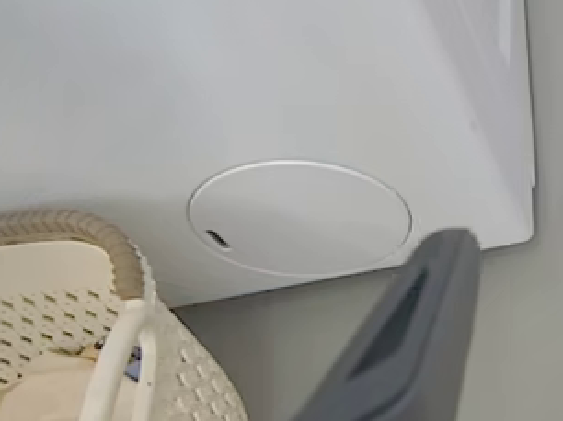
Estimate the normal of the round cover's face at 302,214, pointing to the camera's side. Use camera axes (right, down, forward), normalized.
[-0.10, 0.84, -0.54]
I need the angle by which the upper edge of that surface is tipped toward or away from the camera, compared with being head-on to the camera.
58° toward
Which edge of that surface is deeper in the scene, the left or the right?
left
